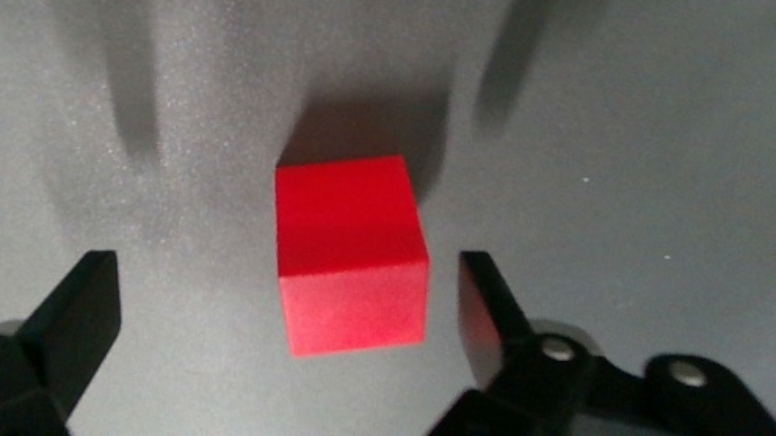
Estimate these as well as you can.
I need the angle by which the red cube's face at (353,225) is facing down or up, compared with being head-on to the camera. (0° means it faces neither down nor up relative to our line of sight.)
up by 40 deg
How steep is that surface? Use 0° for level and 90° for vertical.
89 deg
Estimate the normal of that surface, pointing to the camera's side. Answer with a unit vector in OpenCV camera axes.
(-0.01, -0.65, -0.76)
